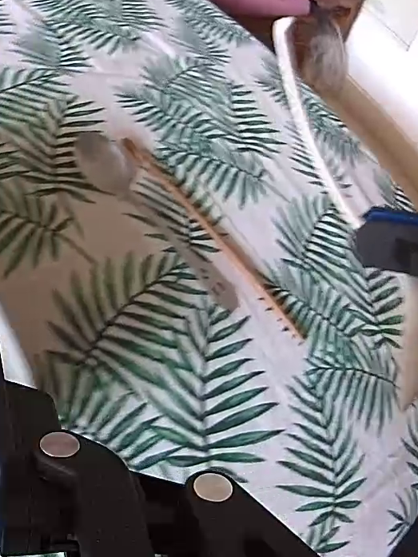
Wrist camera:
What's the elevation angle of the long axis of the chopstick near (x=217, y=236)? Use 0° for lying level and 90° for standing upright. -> 0°
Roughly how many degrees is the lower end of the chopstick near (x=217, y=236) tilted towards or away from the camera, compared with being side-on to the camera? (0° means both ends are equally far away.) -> 11° towards the camera
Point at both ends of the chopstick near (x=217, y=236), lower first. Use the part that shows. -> (x=302, y=340) and (x=124, y=137)
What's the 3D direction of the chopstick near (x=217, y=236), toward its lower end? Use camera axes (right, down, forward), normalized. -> [0.65, 0.75, -0.14]
